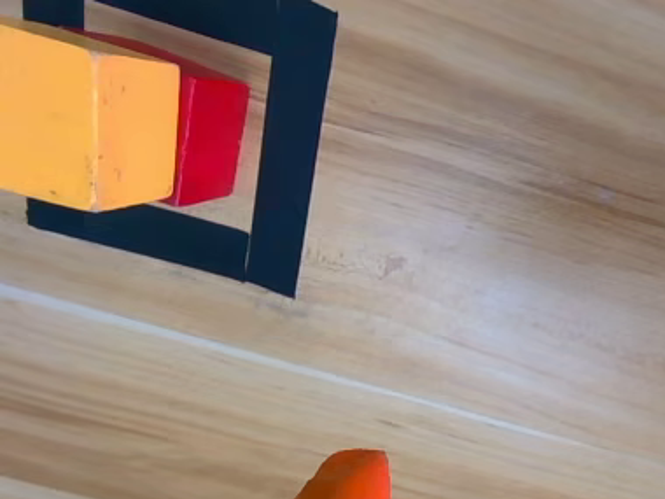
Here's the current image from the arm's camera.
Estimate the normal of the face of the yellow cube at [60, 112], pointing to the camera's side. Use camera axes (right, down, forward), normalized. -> [-0.30, 0.20, -0.93]
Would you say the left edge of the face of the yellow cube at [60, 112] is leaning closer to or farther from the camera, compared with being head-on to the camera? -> Farther
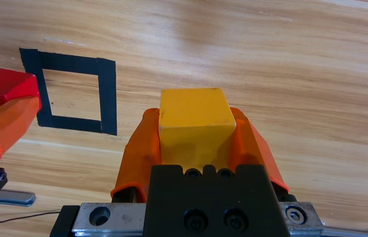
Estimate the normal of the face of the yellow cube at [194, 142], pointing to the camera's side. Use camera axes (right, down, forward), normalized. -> [0.03, 0.57, -0.82]
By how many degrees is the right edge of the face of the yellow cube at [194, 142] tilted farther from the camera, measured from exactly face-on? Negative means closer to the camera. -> 5
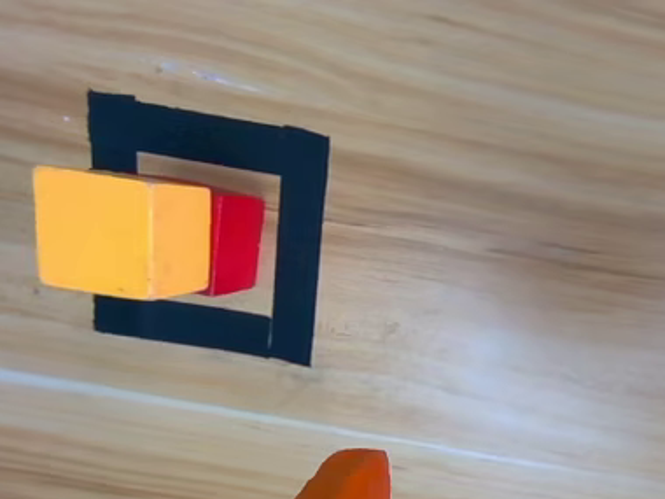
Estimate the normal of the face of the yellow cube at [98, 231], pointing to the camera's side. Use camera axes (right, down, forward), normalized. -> [-0.32, 0.07, -0.95]
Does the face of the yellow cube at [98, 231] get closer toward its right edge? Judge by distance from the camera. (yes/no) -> Yes
